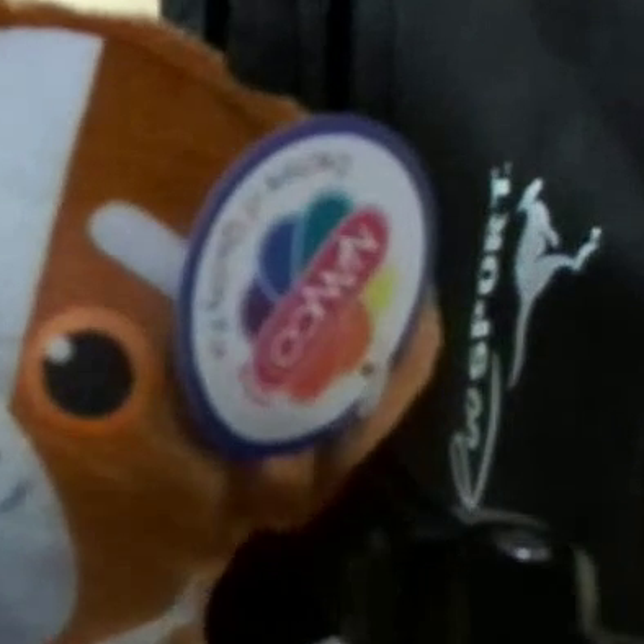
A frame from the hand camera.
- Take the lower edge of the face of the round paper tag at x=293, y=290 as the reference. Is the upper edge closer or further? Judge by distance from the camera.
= Closer.
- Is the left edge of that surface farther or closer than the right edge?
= Closer.
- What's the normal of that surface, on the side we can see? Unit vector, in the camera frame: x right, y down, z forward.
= (0.58, 0.22, -0.78)
